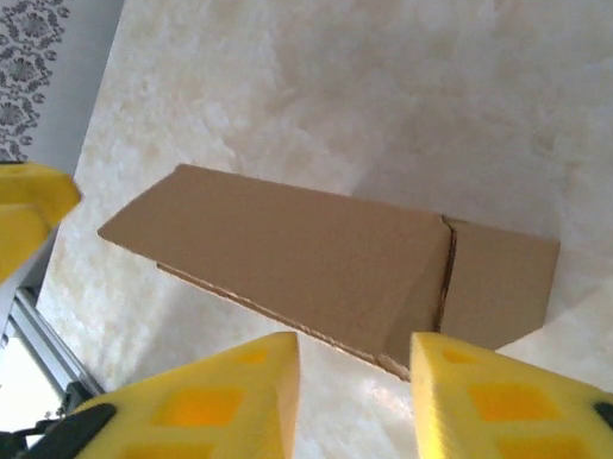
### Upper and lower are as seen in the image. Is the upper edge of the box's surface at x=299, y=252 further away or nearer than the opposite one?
further away

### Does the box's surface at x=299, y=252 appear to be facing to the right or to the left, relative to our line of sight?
to the left

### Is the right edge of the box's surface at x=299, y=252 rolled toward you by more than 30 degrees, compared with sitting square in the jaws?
no

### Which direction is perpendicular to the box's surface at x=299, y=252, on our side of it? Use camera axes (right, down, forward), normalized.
(-0.38, -0.66, -0.65)

